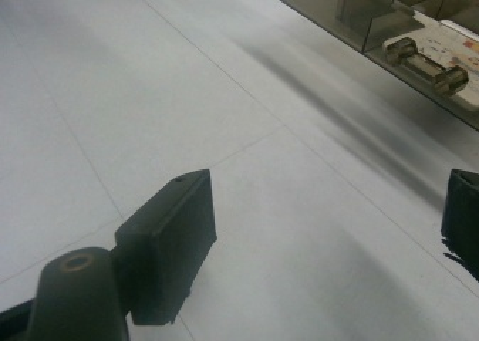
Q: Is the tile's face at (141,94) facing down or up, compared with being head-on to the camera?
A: Up.
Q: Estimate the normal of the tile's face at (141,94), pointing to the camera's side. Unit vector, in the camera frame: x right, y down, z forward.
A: x=-0.09, y=-0.59, z=-0.80
